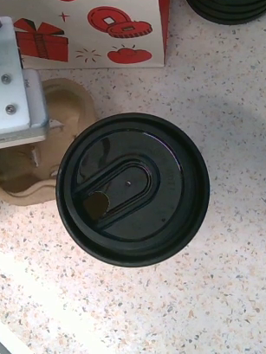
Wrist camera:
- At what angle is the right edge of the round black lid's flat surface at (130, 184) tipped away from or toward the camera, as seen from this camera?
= toward by 6 degrees
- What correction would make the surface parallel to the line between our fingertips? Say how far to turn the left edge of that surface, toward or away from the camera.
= turn it toward the camera by 8 degrees
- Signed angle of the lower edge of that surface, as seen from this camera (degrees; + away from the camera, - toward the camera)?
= -6
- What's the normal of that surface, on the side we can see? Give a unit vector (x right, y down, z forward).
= [-0.09, -0.12, -0.99]
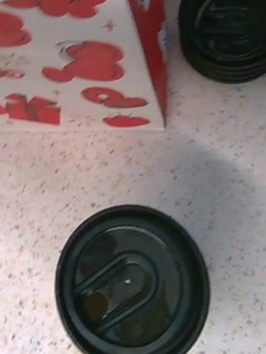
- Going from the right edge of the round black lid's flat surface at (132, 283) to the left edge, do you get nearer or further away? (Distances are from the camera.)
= further away
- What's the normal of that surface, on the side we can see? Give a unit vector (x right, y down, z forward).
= [-0.15, -0.21, -0.97]
